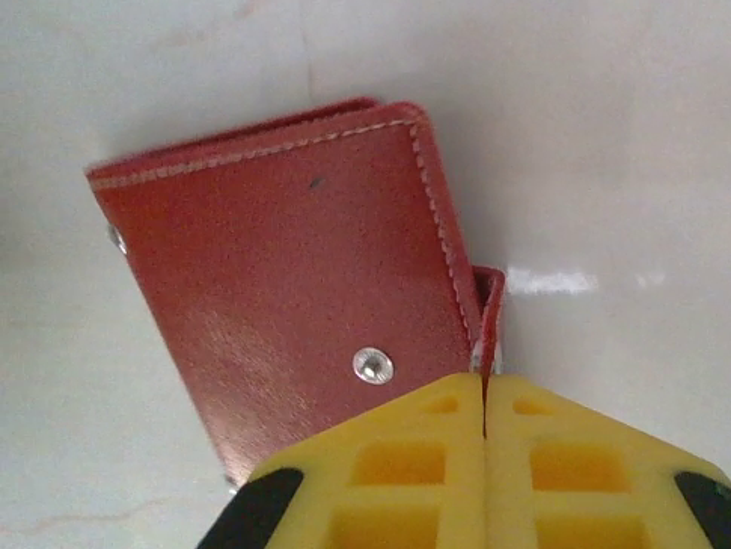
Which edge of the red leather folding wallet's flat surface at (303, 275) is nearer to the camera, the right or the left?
right
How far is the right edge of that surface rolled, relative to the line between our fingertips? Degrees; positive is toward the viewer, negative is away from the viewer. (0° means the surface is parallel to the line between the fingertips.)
8
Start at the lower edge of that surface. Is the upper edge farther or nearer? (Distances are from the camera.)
nearer
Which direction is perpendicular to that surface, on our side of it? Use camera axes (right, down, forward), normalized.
(-0.32, 0.44, -0.84)
